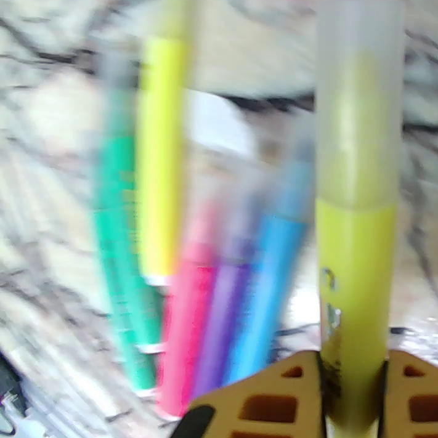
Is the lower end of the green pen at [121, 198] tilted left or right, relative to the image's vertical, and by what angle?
5 degrees right

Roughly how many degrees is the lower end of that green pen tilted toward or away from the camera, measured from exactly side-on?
5 degrees away

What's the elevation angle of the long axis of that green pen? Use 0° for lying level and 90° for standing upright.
3 degrees

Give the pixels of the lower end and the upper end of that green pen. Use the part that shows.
[149, 353] and [119, 39]

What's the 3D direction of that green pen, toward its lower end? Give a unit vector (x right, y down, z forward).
(0.08, 0.99, 0.14)

